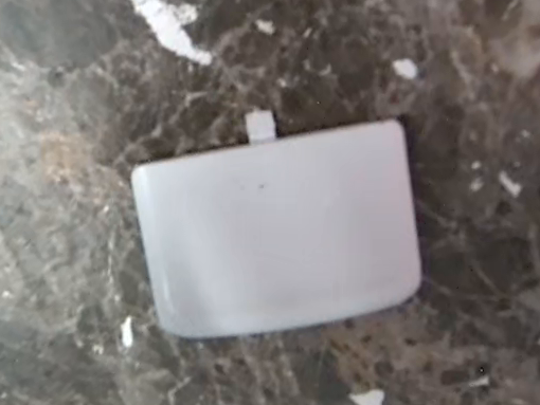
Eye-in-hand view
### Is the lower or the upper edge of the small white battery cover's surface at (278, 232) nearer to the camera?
upper

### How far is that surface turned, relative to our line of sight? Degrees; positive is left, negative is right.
-5

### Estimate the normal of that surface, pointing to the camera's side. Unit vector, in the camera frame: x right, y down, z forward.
[0.07, 0.38, -0.92]

